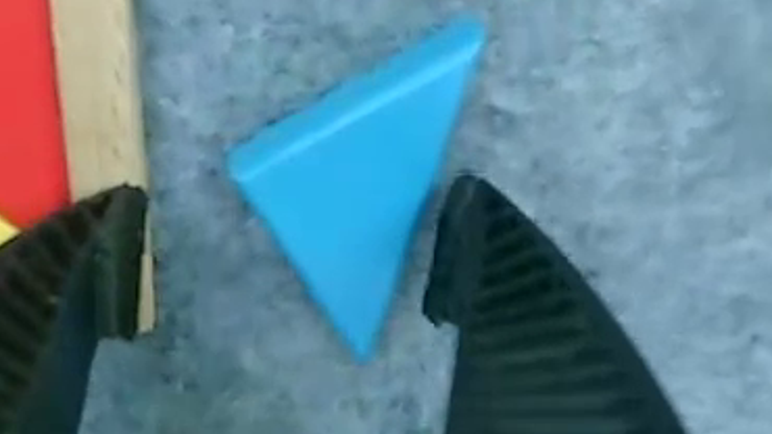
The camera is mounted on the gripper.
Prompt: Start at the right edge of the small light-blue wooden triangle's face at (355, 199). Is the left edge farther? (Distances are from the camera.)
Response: no

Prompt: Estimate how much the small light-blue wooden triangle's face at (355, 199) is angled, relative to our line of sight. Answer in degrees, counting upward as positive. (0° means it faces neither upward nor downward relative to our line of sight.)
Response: -31

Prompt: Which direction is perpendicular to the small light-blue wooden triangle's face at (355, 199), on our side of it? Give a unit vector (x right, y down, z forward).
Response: (0.19, 0.52, -0.83)

